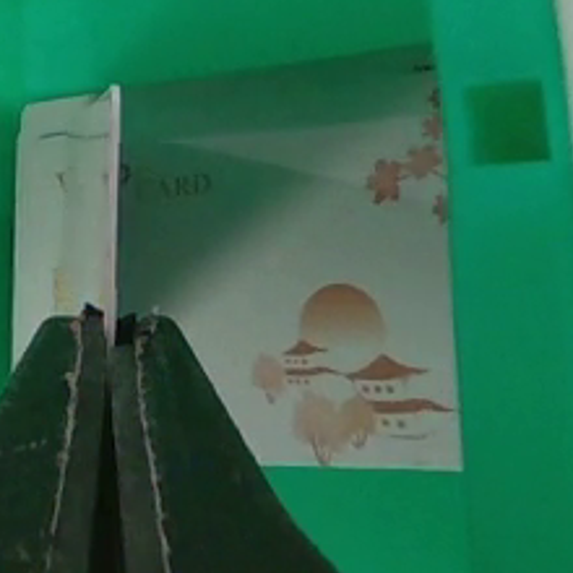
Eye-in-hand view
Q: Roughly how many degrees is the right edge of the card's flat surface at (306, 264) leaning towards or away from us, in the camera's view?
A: Towards us by 23°
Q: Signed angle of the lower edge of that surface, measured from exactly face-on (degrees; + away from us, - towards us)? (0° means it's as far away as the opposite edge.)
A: -1
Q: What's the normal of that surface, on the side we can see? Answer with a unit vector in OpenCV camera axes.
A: [-0.41, 0.00, -0.91]
